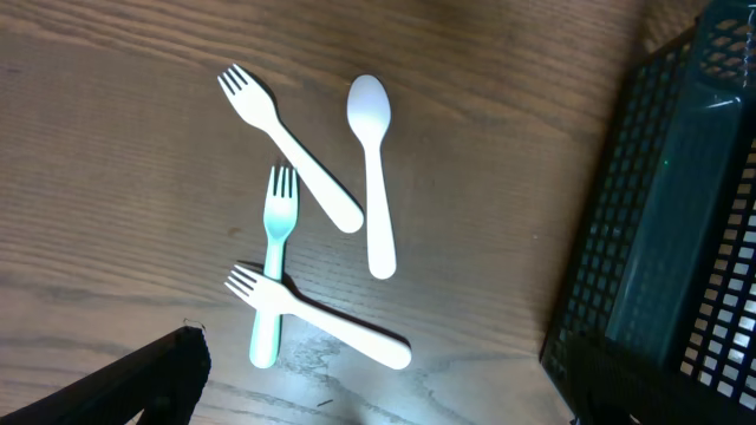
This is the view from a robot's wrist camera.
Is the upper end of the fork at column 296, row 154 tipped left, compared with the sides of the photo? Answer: Yep
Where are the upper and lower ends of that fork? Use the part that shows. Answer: column 226, row 69 and column 358, row 229
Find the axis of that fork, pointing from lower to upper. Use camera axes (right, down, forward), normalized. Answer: (-0.63, -0.77, -0.07)
